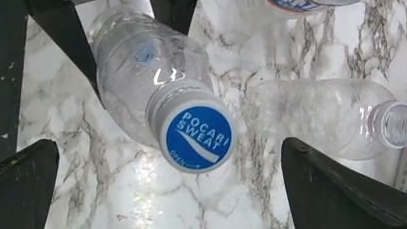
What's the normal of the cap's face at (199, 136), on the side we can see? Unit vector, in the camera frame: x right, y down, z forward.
(0.22, 0.33, -0.92)
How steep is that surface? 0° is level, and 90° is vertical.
15 degrees
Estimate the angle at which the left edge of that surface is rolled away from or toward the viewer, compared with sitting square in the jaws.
10 degrees toward the viewer
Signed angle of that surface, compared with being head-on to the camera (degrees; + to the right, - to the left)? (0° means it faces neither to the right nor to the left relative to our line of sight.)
13
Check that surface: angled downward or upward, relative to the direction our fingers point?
upward
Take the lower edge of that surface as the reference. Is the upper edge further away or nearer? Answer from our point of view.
nearer
